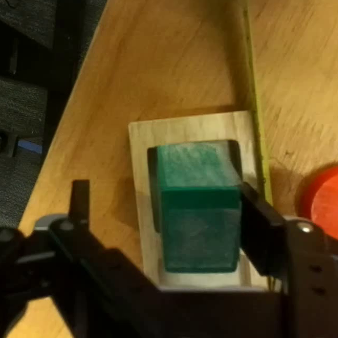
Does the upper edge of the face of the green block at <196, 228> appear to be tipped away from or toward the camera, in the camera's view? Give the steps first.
Normal (right, down, forward): (0.10, 0.29, -0.95)
Result: Toward the camera.
